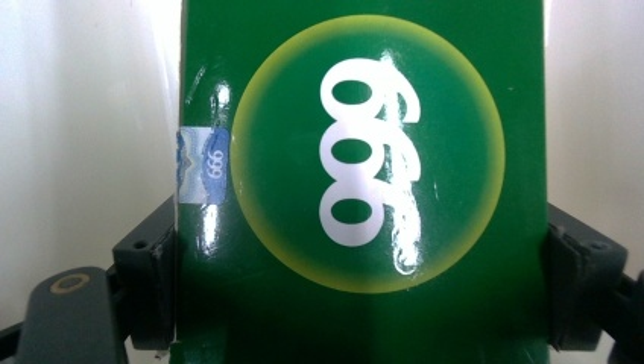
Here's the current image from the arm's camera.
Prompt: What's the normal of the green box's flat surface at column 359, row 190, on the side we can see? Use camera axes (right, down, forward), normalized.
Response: (0.02, 0.01, -1.00)

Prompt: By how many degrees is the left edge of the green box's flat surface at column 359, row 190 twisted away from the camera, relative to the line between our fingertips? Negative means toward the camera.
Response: -1

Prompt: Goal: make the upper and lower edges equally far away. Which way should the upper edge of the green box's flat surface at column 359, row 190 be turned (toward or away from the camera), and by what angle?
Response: turn it away from the camera by 2°

